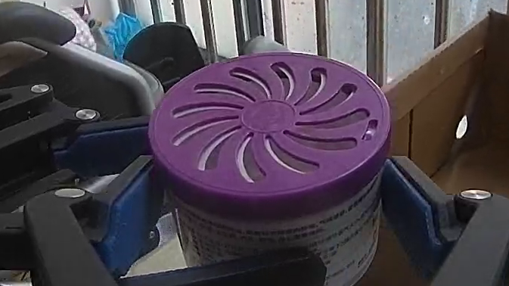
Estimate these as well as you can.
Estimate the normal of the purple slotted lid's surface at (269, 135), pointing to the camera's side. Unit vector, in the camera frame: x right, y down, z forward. (-0.07, -0.72, -0.69)
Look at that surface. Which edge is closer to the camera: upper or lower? the lower edge
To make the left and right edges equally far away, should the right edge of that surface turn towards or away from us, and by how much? turn it away from us by 4 degrees
